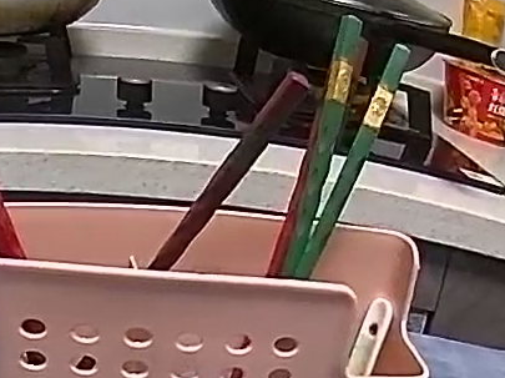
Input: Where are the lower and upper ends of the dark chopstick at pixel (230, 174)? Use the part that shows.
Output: (154, 273) and (304, 76)
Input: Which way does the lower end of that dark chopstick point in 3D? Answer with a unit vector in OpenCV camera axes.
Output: [-0.59, 0.74, 0.33]
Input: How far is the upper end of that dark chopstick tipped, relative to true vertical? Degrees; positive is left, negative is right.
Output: -27
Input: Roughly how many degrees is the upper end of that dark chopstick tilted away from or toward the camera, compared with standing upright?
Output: 4 deg toward
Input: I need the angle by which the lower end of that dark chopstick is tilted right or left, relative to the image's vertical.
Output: 37 deg left
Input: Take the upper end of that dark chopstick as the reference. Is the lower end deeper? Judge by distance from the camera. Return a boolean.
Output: true
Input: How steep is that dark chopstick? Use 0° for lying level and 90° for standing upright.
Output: 62 deg
